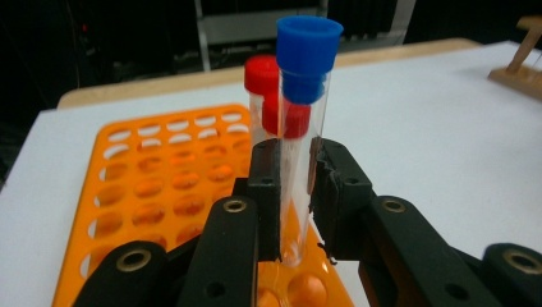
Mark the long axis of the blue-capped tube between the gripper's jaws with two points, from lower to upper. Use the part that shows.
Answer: (291, 265) and (307, 15)
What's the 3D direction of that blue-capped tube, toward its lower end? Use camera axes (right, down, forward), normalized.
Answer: [0.00, 0.81, 0.59]
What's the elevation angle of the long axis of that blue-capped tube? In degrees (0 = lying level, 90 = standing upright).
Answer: 86°
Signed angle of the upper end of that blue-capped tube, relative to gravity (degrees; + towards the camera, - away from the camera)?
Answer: -4
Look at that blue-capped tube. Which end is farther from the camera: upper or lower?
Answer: lower
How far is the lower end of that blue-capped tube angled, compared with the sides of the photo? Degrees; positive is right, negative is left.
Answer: -4
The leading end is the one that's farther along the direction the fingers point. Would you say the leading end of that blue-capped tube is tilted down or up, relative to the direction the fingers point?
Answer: down
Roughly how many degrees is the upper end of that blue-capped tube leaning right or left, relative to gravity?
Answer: 2° left
